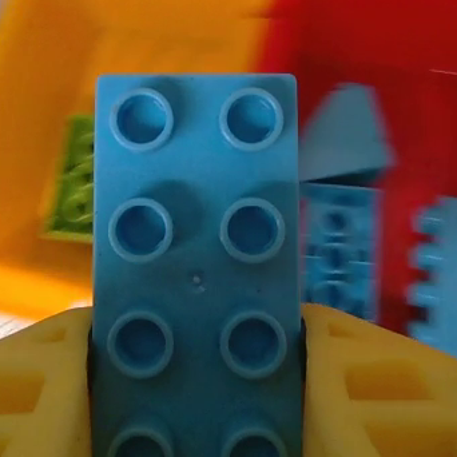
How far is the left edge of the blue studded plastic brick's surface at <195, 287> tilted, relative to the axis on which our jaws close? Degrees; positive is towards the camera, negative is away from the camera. -3
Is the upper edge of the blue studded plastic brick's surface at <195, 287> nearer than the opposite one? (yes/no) yes
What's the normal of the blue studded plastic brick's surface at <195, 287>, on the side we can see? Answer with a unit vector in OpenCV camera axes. (0.03, 0.09, -1.00)
